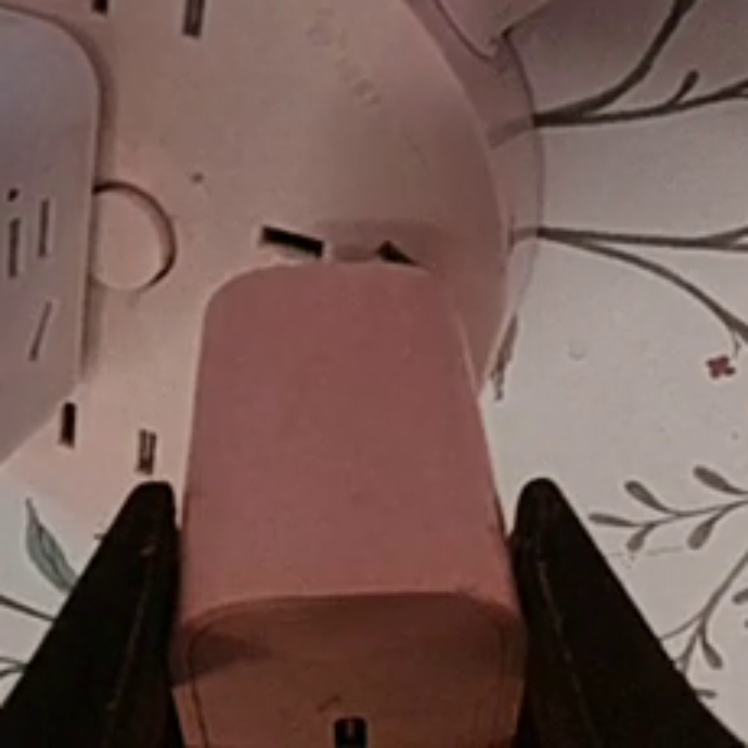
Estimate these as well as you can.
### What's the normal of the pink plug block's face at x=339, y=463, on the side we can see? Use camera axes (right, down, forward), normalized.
x=0.05, y=-0.75, z=-0.66

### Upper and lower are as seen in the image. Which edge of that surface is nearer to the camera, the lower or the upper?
lower

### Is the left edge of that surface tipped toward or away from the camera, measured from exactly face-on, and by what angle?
toward by 3 degrees

